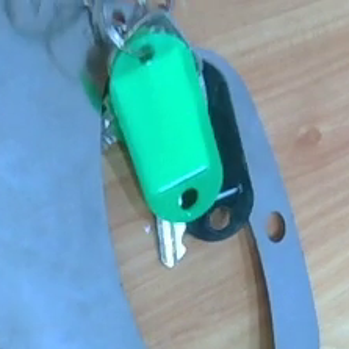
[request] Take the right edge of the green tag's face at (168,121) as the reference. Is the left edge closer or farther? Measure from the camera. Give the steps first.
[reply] Normal (right, down, forward): [0.40, 0.22, -0.89]
Result: closer
